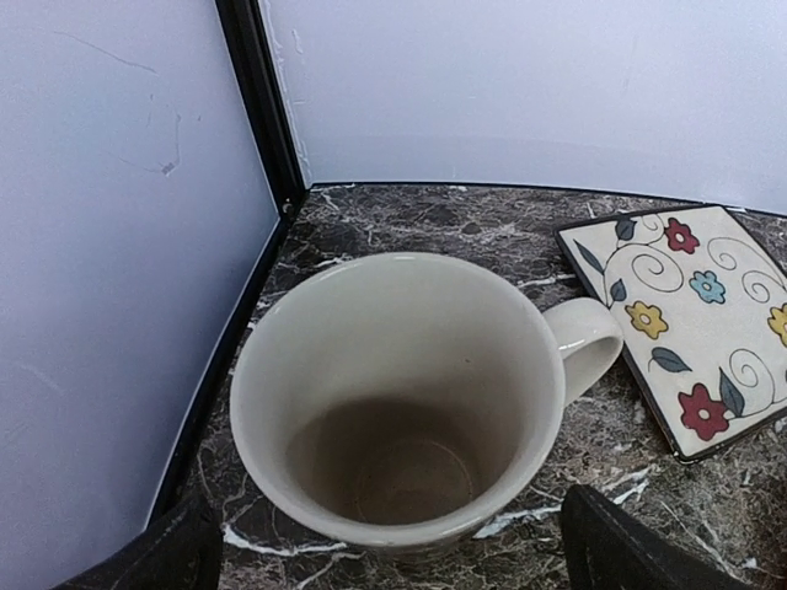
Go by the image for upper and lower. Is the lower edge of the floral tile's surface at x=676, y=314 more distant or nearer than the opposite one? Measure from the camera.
Nearer.
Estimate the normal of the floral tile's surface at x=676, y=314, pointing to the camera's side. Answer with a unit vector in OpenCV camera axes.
(-0.08, -0.67, -0.74)
